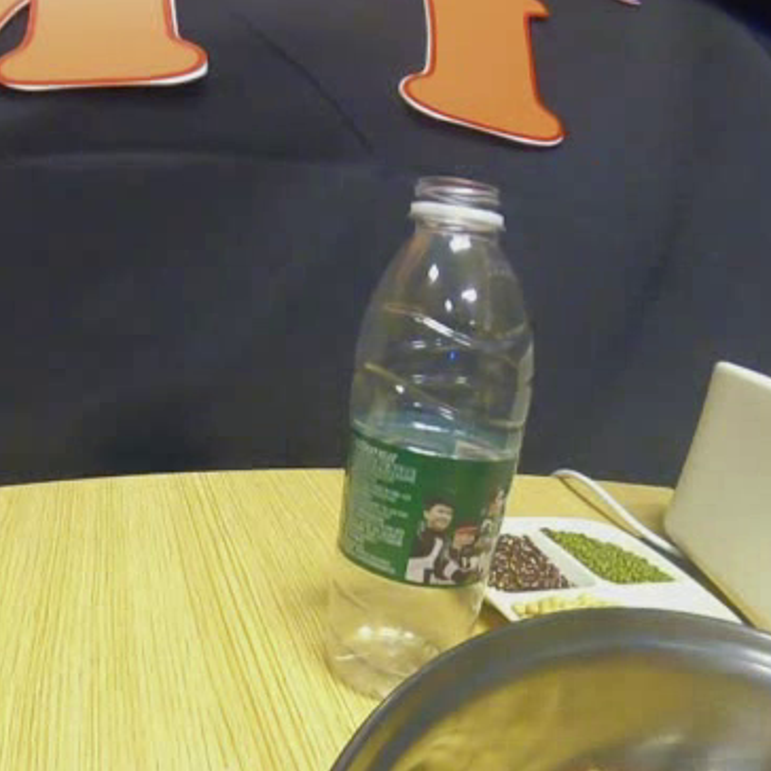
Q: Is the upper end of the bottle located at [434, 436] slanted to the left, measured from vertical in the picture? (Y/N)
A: N
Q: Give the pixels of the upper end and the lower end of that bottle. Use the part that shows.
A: [460, 179] and [377, 696]
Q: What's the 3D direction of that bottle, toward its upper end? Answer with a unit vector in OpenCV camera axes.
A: (0.13, -0.99, -0.06)
